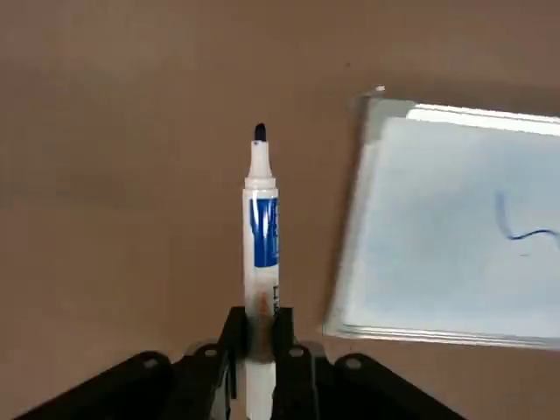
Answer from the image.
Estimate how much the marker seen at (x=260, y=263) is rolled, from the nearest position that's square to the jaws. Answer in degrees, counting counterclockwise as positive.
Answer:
0
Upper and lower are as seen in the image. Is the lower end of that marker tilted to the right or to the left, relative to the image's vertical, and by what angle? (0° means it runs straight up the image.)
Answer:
0 degrees
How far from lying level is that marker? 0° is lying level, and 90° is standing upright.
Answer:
19 degrees
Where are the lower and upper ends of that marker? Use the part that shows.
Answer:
(x=261, y=419) and (x=260, y=123)
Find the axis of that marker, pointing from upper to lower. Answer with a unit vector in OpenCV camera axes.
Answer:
(0.00, 1.00, 0.03)
